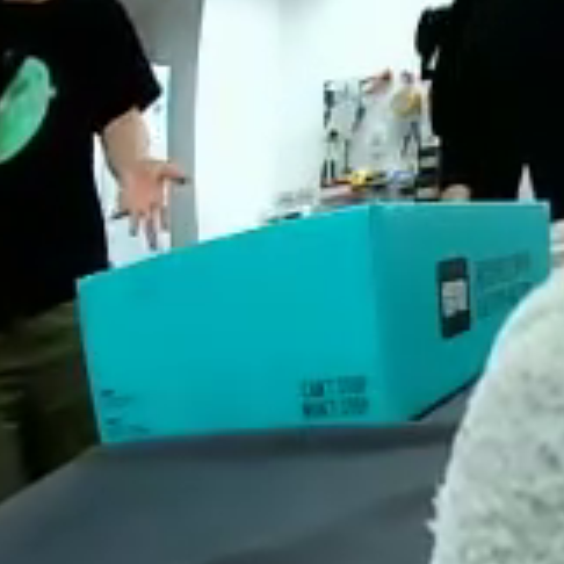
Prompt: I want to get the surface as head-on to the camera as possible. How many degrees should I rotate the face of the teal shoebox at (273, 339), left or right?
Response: Turn it 38° right

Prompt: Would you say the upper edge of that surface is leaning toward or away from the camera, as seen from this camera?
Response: Toward

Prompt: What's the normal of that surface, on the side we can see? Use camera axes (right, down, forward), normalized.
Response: x=-0.60, y=0.11, z=-0.79

